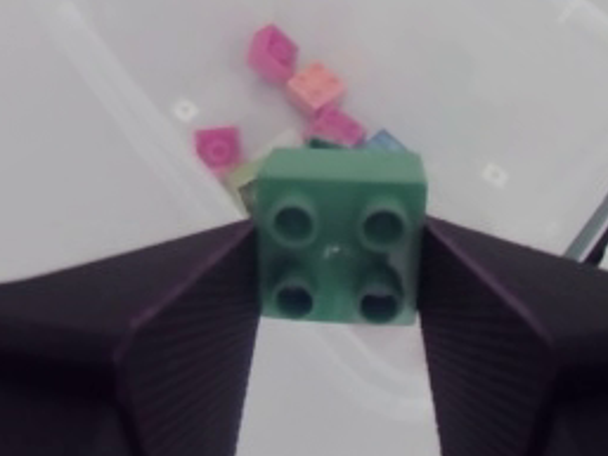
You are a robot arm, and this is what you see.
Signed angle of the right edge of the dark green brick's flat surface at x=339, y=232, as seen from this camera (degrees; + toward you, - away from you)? 3
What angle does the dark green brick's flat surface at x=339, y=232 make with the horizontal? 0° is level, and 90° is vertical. 42°
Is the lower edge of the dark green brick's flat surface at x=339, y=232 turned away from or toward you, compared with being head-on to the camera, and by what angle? Away by 21°
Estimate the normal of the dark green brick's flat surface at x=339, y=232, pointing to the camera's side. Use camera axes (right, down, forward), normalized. [-0.12, 0.35, -0.93]
